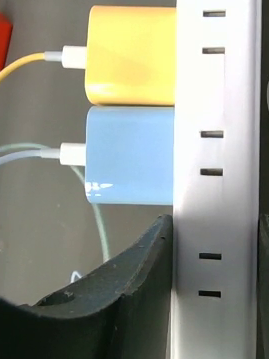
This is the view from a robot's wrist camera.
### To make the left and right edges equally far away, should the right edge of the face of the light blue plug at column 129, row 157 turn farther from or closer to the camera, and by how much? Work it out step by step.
Normal (right, down, forward): (-0.36, 0.08, -0.93)
Result: Turn it 22° farther from the camera

